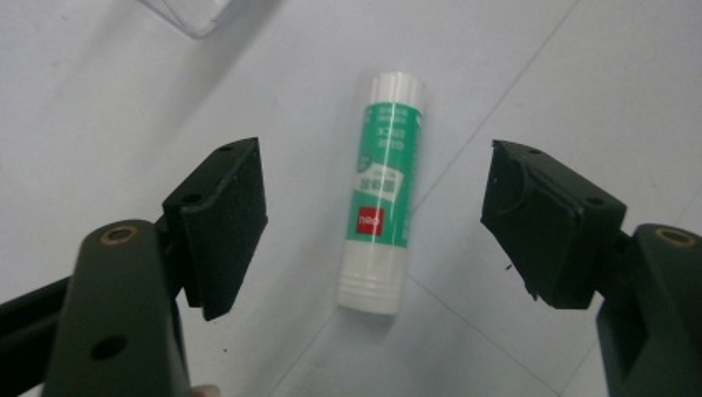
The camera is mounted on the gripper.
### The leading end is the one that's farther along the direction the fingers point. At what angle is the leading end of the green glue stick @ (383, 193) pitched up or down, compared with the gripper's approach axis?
Up by 64 deg.

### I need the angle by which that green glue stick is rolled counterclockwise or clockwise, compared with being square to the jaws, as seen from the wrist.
Clockwise by 9 deg.

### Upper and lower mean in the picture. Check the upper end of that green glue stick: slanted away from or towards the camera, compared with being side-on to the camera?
Away from the camera.

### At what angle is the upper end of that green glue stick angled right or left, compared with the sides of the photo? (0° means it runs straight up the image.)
Right by 7 deg.

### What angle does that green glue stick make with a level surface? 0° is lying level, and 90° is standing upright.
1 deg.

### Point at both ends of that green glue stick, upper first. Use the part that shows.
(398, 72) and (367, 312)

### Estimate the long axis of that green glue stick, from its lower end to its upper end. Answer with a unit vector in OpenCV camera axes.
x=0.14, y=-0.98, z=0.14

